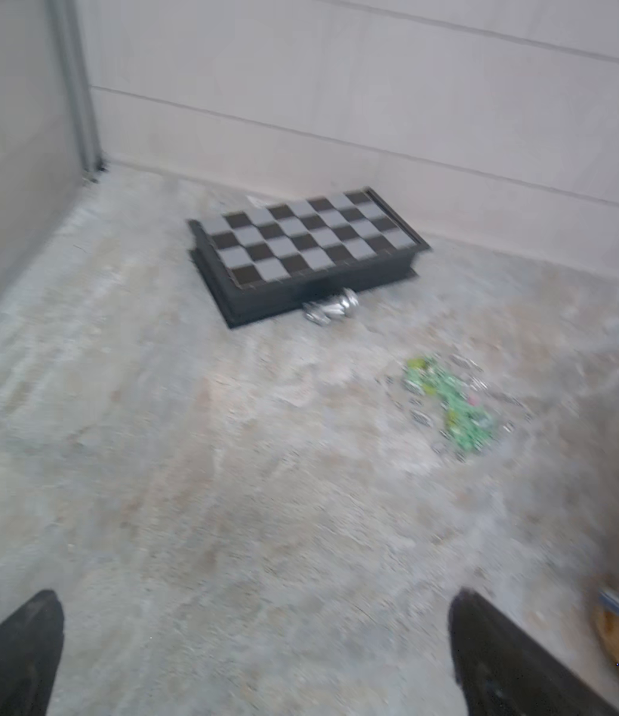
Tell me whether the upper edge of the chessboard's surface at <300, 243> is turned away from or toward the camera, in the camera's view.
away

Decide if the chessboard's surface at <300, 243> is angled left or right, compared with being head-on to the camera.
right

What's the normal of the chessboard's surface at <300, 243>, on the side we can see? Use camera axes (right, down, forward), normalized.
x=0.21, y=-0.63, z=-0.75

